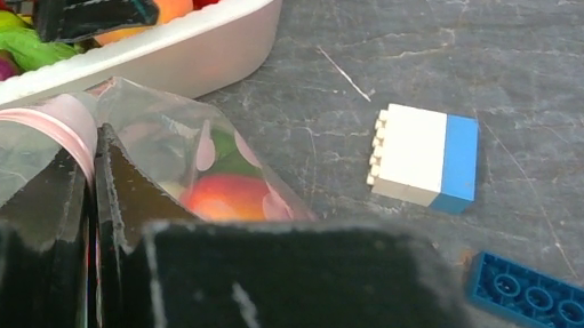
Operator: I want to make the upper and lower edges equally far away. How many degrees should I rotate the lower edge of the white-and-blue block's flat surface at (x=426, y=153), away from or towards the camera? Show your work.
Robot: Normal (right, down, forward): [0.05, -0.38, -0.92]
Result: turn it away from the camera by 25°
